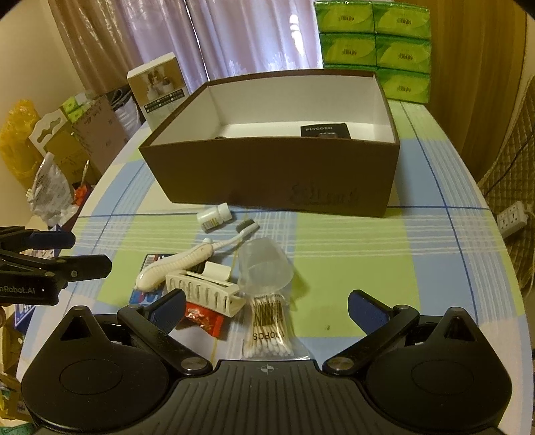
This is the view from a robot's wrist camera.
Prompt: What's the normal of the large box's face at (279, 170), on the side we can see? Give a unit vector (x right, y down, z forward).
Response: x=-0.25, y=0.77, z=-0.58

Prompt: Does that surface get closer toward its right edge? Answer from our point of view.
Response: Yes

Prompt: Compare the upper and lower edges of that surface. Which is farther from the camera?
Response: Lower

